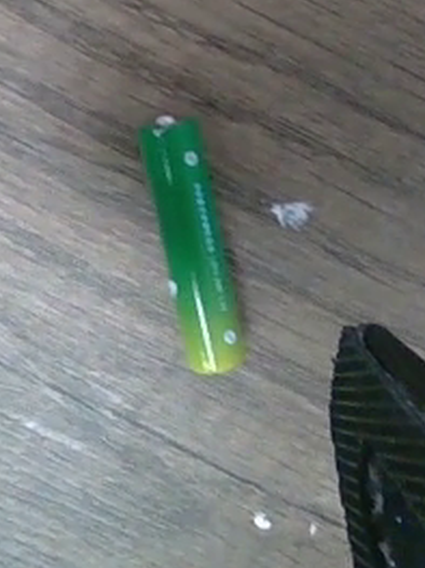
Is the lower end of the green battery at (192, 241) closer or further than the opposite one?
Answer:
Further.
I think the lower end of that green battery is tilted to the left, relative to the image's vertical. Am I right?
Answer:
No.
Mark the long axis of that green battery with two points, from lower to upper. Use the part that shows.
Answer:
(218, 373) and (167, 116)
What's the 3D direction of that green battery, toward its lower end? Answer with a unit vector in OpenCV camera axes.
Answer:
x=0.18, y=0.93, z=0.31
